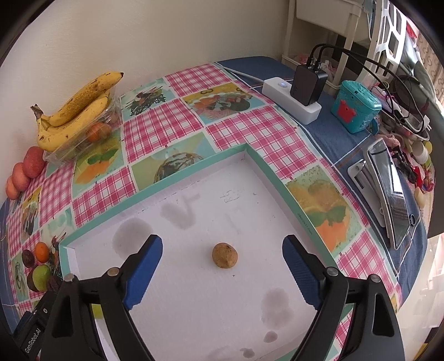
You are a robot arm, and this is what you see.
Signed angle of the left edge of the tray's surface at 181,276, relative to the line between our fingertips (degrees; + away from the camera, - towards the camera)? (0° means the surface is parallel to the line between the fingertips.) 2
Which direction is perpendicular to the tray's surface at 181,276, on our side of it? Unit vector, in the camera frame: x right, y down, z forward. [-0.03, -0.48, -0.87]
